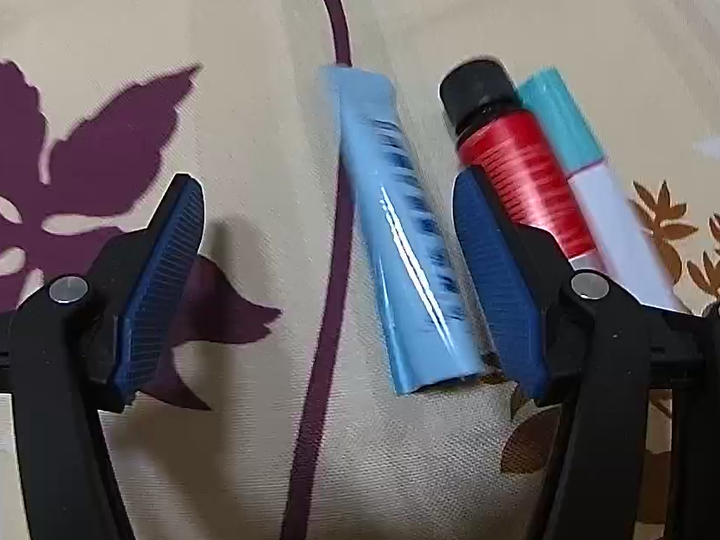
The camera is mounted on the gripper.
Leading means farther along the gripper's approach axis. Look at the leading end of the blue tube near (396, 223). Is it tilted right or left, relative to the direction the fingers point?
left
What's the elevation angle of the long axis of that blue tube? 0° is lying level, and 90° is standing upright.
2 deg
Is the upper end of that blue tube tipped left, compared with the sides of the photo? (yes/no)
yes
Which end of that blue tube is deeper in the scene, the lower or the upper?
the upper end
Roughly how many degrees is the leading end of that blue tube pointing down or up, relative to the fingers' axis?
up by 31 deg
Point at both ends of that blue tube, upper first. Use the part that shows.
(349, 60) and (440, 385)
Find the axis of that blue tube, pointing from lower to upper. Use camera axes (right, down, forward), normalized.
(-0.22, -0.92, 0.31)
